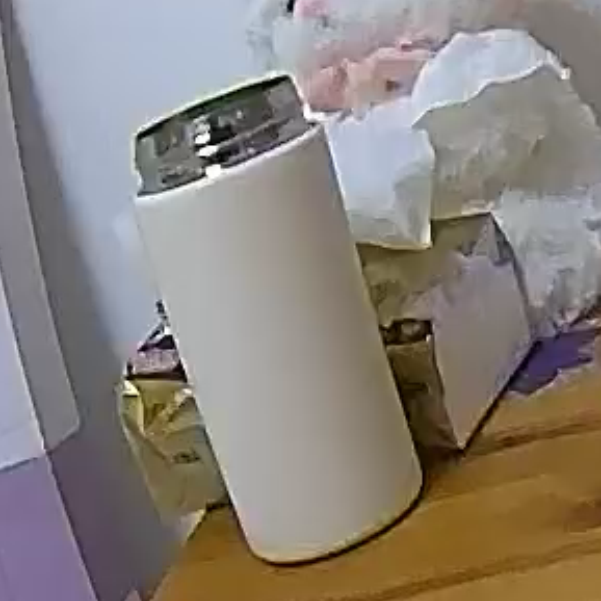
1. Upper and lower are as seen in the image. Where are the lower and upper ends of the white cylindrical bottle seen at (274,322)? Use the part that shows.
(341,549) and (218,94)
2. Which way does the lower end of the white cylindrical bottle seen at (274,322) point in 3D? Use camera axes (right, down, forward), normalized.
(0.29, 0.92, 0.25)
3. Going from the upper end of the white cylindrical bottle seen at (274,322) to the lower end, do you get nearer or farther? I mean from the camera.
Farther.
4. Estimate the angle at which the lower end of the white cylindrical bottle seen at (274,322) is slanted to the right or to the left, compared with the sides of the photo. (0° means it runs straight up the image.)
Right by 15°.
